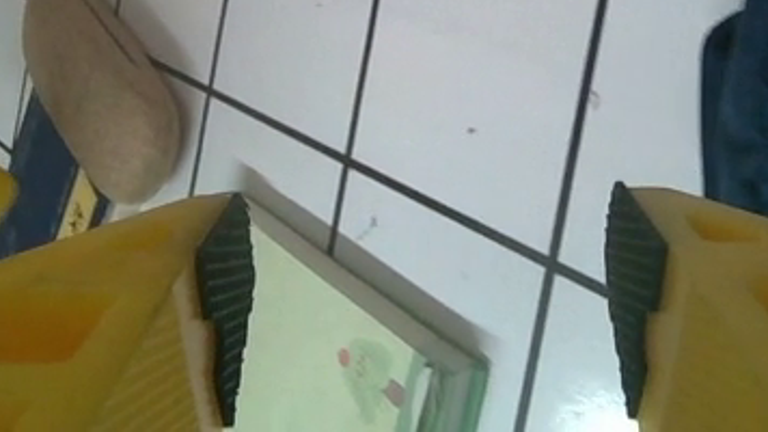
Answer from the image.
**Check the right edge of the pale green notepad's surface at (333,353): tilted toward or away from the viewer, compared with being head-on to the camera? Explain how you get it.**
Normal (right, down, forward): [-0.75, 0.16, -0.64]
Result: toward the viewer

